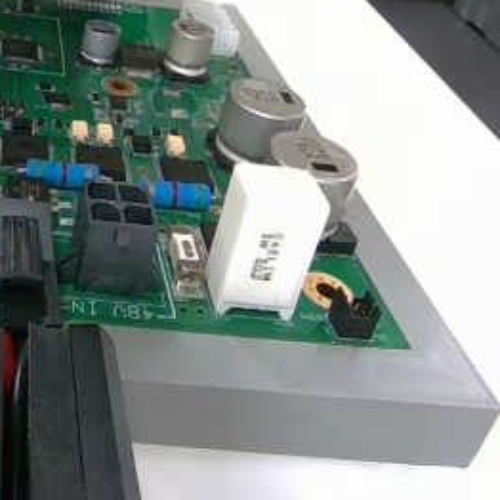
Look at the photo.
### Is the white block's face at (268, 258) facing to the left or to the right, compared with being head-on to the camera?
to the right

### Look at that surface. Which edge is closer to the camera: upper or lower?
the upper edge

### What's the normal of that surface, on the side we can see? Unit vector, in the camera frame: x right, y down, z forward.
x=0.26, y=0.65, z=-0.72

